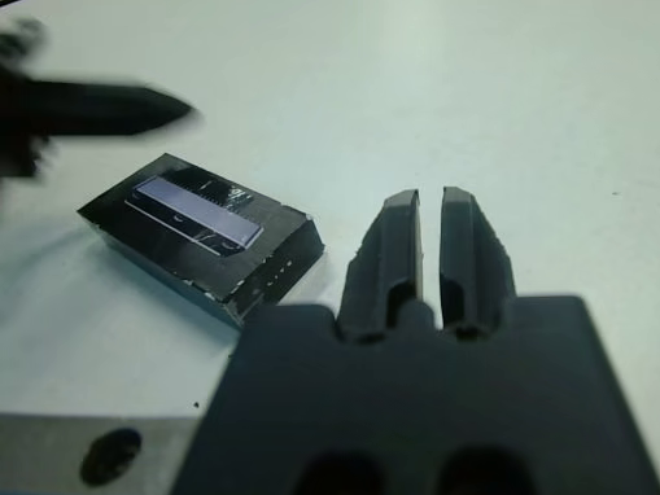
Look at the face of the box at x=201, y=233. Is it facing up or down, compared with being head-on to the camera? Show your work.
Normal (right, down, forward): (-0.24, -0.59, -0.77)
Result: Up
